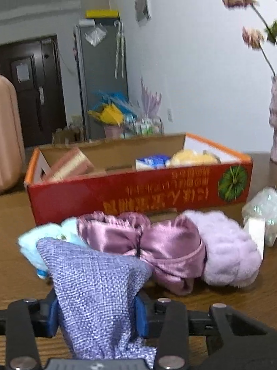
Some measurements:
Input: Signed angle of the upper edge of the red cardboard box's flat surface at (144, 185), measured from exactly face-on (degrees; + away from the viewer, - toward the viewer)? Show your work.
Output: Normal (right, down, forward): (0.30, 0.38, -0.87)
Result: -24
